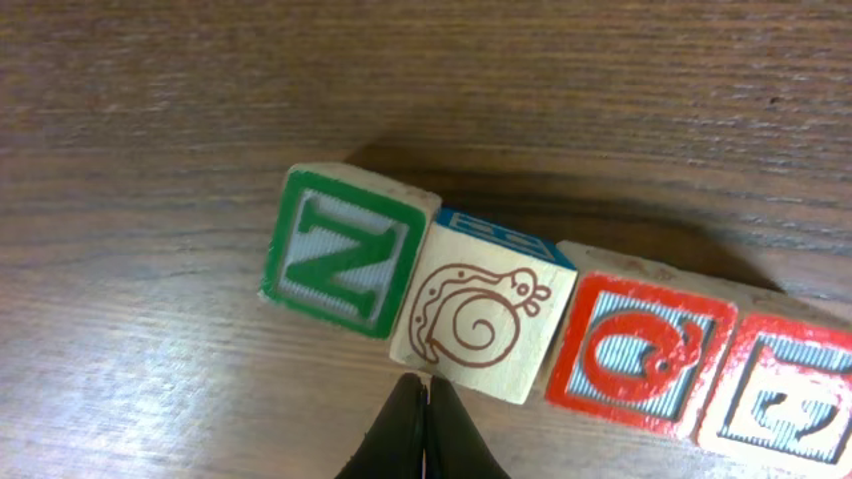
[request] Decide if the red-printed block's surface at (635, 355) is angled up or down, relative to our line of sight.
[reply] Down.
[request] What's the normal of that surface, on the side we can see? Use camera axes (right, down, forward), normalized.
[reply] [-0.13, 0.15, -0.98]
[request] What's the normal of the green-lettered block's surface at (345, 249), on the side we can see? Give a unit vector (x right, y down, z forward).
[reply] [-0.12, 0.16, -0.98]
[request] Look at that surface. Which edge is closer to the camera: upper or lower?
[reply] Upper.
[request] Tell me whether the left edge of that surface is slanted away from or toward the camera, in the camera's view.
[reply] Away.
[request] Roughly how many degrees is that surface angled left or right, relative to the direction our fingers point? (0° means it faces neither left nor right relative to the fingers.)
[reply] Left by 7 degrees.
